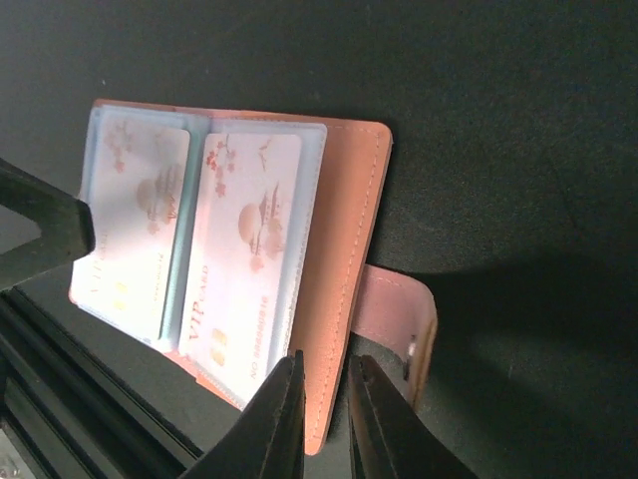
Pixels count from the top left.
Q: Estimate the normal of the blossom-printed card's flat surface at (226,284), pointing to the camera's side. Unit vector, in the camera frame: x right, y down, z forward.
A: [-0.68, -0.01, -0.74]
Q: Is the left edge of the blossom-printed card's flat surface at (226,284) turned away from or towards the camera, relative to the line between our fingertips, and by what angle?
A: 42 degrees away
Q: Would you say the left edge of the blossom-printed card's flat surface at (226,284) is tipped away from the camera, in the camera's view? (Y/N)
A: Y
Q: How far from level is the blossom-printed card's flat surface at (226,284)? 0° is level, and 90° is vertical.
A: 11 degrees
